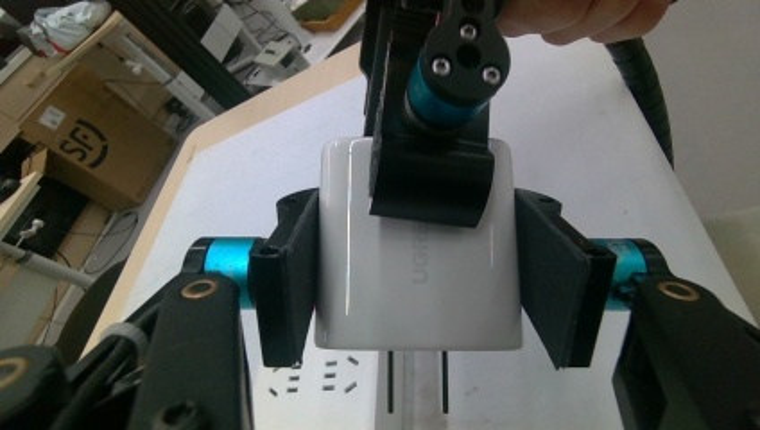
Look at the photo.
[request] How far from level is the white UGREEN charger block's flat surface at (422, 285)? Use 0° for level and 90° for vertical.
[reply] 41°
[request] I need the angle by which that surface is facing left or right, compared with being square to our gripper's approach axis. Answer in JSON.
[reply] {"direction": "right", "degrees": 1}
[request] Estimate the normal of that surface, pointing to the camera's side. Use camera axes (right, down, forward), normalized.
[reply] [0.01, -0.15, -0.99]
